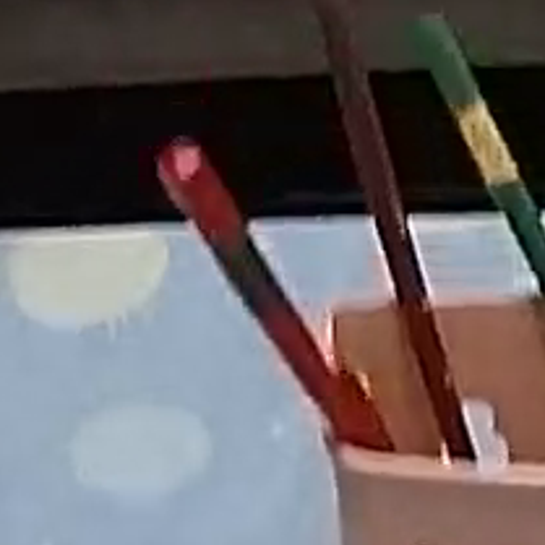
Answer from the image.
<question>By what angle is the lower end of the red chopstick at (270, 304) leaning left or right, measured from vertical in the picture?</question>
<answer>right by 34 deg</answer>
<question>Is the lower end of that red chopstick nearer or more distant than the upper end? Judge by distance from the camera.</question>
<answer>more distant</answer>
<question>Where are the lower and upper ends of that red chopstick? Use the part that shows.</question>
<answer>(378, 460) and (166, 145)</answer>
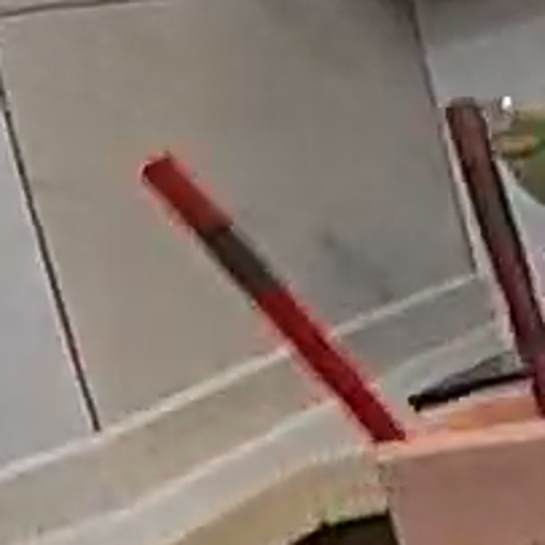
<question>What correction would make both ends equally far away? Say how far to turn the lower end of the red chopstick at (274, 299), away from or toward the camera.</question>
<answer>turn it away from the camera by 4 deg</answer>
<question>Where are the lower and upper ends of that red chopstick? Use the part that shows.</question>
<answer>(397, 444) and (151, 157)</answer>
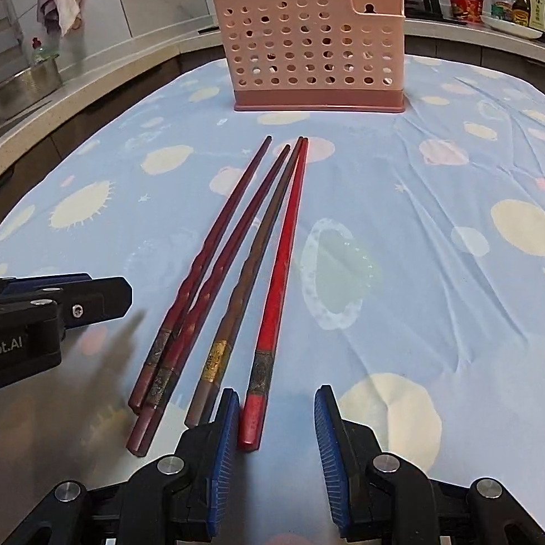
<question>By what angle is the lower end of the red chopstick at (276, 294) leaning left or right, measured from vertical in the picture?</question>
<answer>left by 11 deg</answer>
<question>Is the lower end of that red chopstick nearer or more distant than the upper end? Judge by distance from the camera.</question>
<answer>nearer</answer>
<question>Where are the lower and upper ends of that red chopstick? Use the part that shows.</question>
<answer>(246, 451) and (306, 138)</answer>
